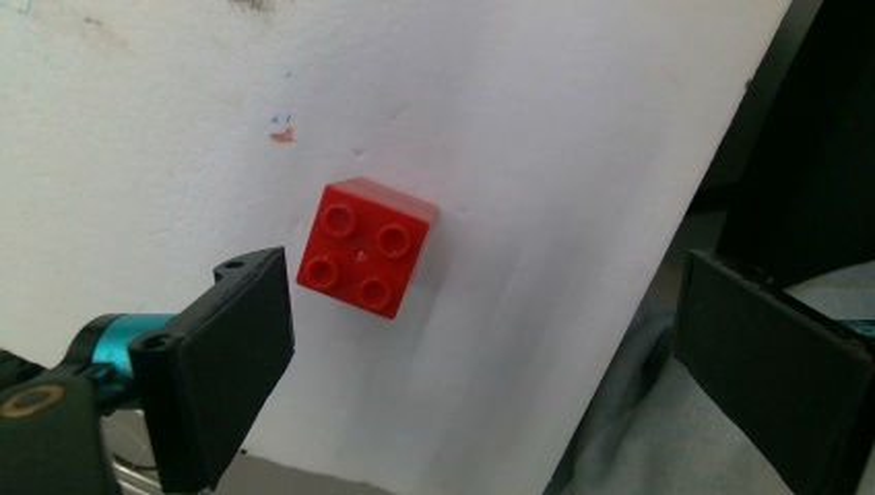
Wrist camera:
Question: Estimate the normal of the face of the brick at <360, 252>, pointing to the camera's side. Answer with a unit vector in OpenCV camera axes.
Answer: x=-0.08, y=0.14, z=-0.99

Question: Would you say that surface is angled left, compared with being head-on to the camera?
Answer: yep

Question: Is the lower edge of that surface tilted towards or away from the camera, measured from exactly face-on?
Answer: away

